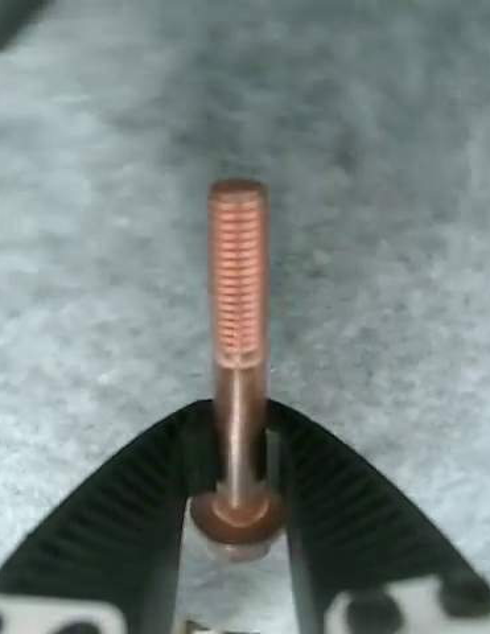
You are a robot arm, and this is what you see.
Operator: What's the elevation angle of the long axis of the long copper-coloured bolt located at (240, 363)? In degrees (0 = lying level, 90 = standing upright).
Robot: 11°
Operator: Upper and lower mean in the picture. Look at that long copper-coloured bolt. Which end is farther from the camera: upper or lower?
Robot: The lower end
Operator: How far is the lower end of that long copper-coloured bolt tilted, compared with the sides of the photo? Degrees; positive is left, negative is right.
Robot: -2
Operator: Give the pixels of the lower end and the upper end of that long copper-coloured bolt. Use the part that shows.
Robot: (247, 558) and (234, 178)
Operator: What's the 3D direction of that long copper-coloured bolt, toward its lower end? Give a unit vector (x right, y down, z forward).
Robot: (0.03, 0.88, 0.47)
